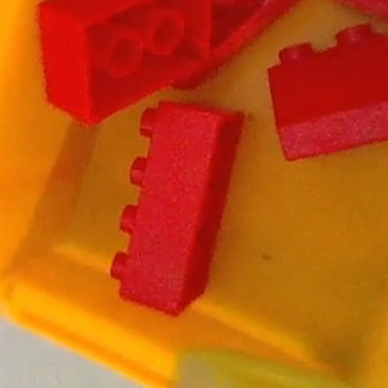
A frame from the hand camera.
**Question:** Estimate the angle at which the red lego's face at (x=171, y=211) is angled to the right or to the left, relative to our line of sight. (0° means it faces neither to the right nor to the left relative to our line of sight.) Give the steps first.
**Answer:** Normal (right, down, forward): (-0.21, 0.11, -0.97)
Result: 14 degrees left

